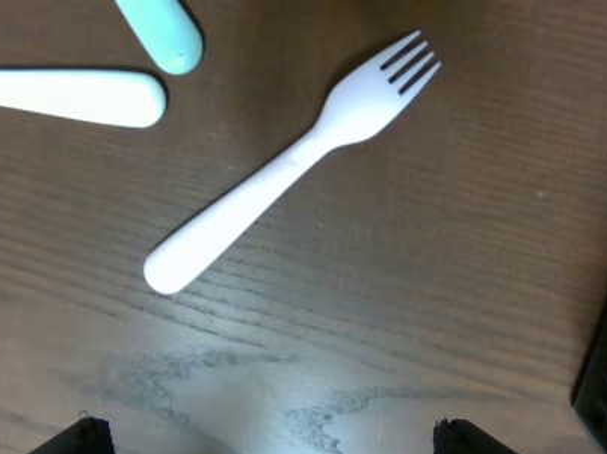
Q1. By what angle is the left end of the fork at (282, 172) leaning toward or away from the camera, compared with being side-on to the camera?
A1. Away from the camera by 7°

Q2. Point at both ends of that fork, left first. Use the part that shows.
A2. (149, 284) and (430, 48)

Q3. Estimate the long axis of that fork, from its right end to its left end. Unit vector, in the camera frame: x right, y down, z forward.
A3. (-0.78, 0.62, 0.14)

